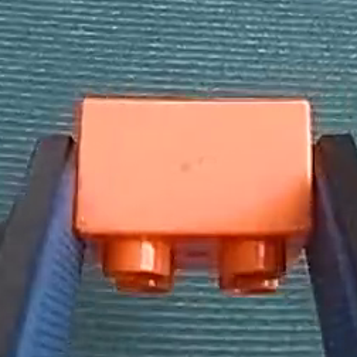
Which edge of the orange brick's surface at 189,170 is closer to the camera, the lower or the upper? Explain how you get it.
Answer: Normal (right, down, forward): (-0.05, -0.32, -0.95)
Result: the lower edge
